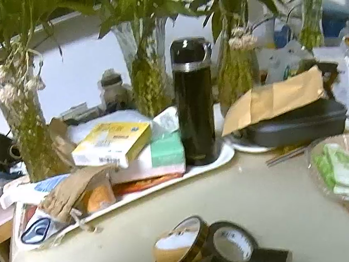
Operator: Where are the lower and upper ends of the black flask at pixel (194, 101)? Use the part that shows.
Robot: (201, 165) and (188, 37)
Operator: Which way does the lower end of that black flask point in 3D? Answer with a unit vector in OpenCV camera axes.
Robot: (0.15, 0.91, 0.37)
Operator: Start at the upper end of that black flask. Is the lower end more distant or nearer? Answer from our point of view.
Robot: more distant
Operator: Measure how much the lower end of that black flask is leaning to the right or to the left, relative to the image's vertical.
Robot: right by 6 deg
